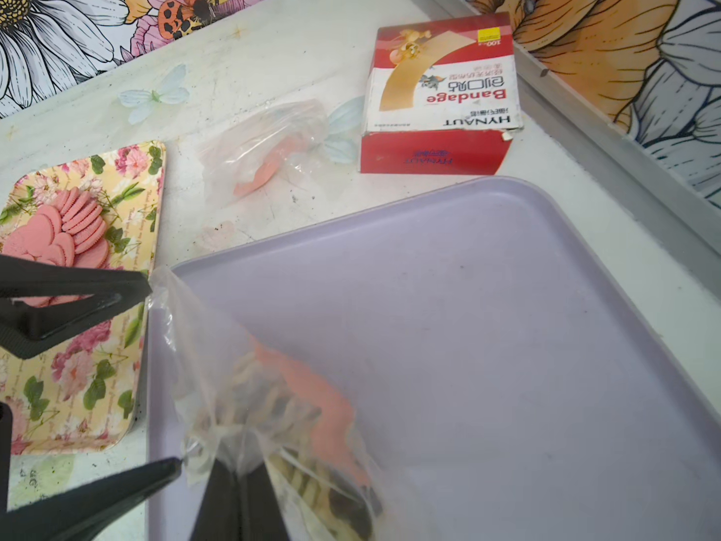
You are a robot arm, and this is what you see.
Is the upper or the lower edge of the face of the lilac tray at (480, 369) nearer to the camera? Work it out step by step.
Normal (right, down, forward): (0.05, -0.47, -0.88)
Result: the lower edge
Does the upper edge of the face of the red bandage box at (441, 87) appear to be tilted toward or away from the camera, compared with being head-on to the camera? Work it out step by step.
Normal (right, down, forward): (0.03, -0.45, -0.89)
Result: away from the camera
